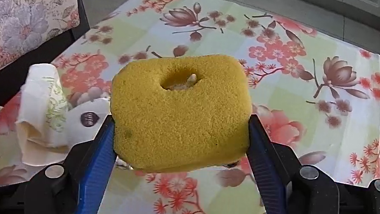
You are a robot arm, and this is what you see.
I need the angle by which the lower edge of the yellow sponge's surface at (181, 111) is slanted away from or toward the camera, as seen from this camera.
Toward the camera by 21°
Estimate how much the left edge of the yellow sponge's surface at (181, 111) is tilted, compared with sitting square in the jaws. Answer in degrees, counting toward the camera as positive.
-2
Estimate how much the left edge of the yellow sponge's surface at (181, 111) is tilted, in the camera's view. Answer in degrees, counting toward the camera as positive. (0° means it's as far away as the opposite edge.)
-2
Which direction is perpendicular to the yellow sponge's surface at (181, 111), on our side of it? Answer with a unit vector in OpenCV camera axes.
[0.00, -0.38, -0.92]
